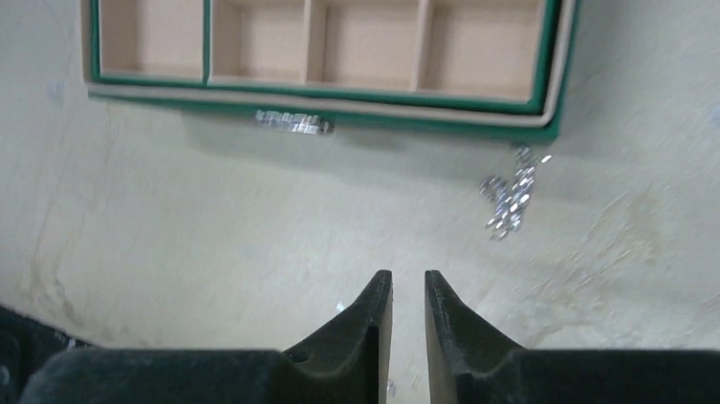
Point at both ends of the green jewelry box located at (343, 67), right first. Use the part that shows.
(566, 75) and (80, 61)
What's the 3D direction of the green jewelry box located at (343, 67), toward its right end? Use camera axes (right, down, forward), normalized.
(0.92, 0.10, -0.38)
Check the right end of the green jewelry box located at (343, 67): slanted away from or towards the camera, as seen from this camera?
Towards.
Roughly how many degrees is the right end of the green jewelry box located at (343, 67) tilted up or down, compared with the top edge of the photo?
2° down.
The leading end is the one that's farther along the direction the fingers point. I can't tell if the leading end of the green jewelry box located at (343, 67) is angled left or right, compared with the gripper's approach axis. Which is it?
Left.
